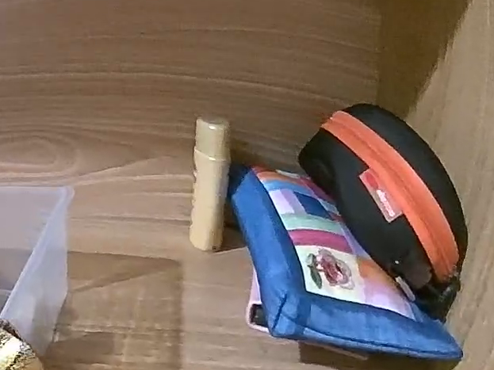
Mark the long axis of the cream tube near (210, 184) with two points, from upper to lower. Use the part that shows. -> (212, 118) and (205, 250)
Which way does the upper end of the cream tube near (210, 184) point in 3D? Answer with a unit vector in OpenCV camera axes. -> x=0.12, y=-0.94, z=-0.32
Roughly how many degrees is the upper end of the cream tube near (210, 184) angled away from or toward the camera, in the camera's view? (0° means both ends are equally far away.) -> 19 degrees toward the camera
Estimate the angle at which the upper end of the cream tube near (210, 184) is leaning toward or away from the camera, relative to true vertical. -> 1 degree toward the camera
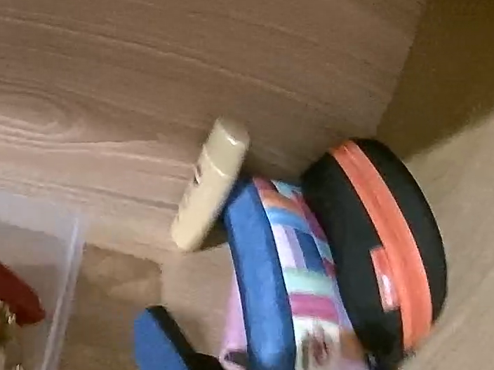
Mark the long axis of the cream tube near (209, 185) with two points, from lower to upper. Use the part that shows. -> (180, 249) and (235, 120)
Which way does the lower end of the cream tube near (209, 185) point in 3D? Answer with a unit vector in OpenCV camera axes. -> x=-0.40, y=0.79, z=0.47
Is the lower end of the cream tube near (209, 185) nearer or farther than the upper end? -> farther
